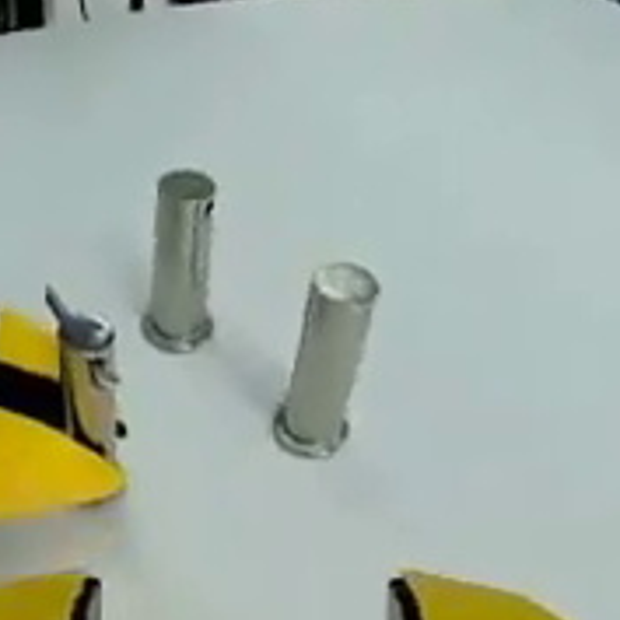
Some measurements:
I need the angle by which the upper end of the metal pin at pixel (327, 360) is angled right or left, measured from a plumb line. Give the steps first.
Ends: upper (350, 264); lower (302, 457)
Axis, lower to upper (right, down, forward): (0.16, -0.78, -0.61)
Up: (0.16, -0.76, -0.63)
Result: 0 degrees
